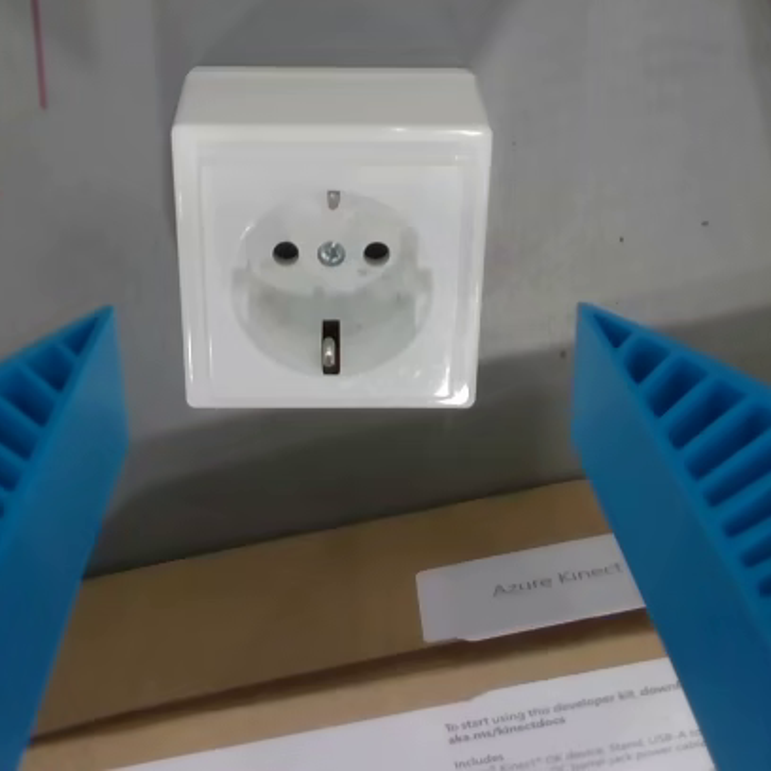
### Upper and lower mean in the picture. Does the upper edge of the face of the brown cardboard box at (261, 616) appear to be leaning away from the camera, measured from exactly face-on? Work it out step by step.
Normal (right, down, forward): x=-0.22, y=-0.88, z=-0.42
Result: yes

